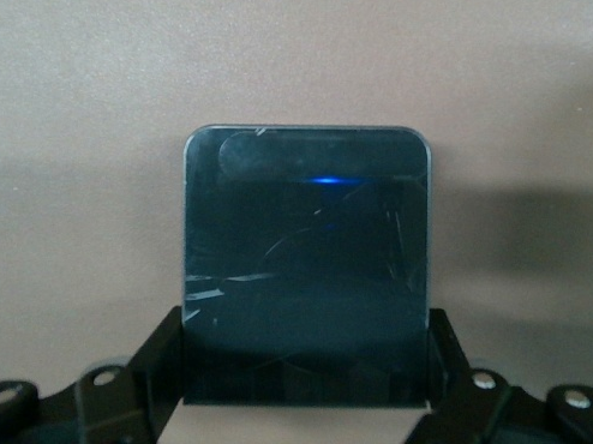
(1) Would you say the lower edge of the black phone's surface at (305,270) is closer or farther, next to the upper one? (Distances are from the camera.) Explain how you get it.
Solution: Normal (right, down, forward): (-0.07, 0.10, -0.99)
Result: farther
